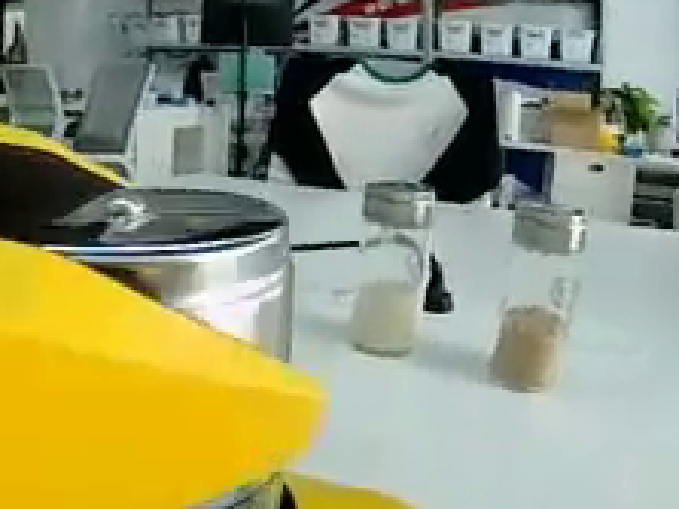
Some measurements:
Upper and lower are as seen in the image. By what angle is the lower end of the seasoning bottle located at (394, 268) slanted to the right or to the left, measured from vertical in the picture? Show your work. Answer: Ends: lower (383, 353); upper (401, 183)
Result: 6° to the left.
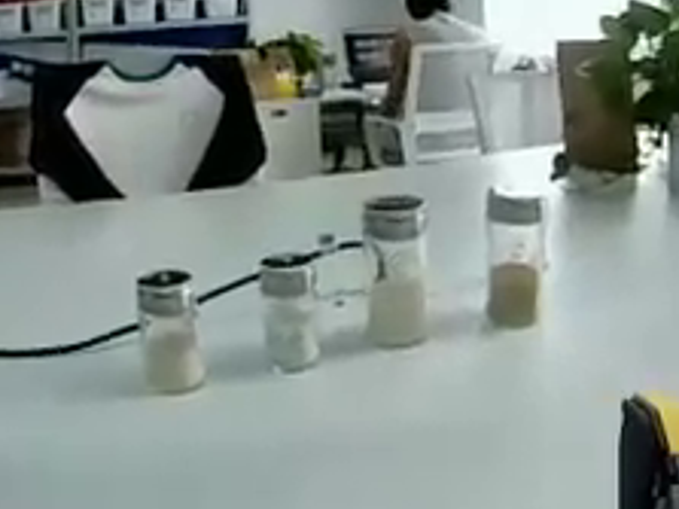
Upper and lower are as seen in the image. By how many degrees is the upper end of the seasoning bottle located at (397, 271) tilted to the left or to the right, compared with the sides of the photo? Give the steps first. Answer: Ends: upper (393, 195); lower (399, 346)
Result: 2° to the left.
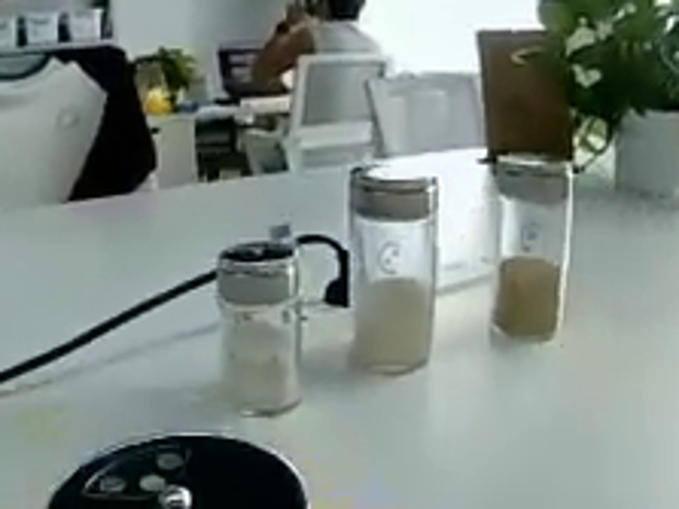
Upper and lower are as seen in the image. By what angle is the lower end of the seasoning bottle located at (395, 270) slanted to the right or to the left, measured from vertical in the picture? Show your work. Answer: Ends: lower (393, 373); upper (394, 168)
Result: 0°.
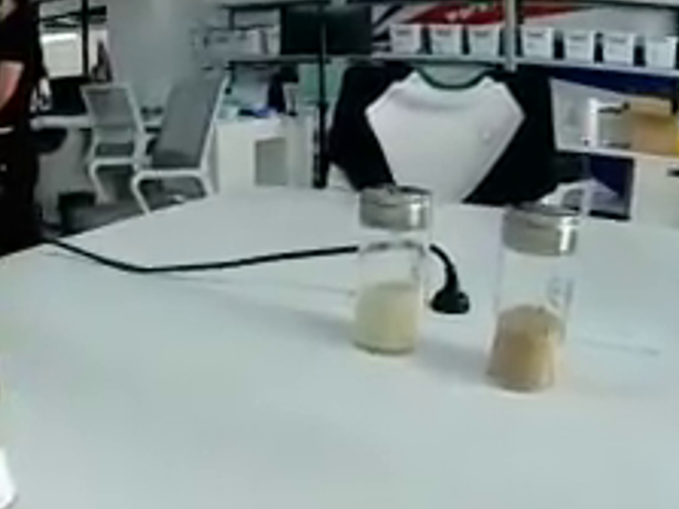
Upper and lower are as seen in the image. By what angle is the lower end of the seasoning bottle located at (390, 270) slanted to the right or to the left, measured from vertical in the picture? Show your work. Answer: Ends: lower (380, 352); upper (399, 188)
Result: 6° to the left.
